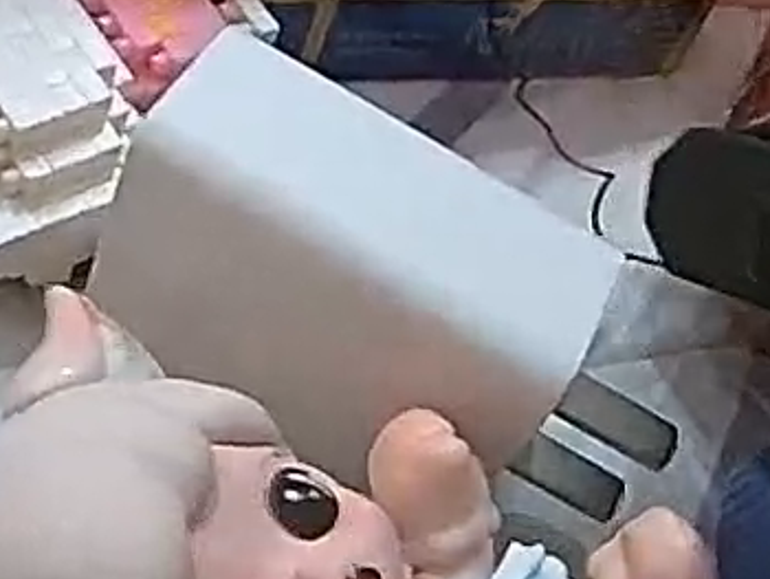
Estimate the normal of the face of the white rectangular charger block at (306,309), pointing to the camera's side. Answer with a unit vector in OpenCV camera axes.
x=-0.29, y=0.46, z=-0.84
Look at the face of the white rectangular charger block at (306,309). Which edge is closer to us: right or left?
Right
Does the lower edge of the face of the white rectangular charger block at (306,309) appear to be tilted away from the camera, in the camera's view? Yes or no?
Yes
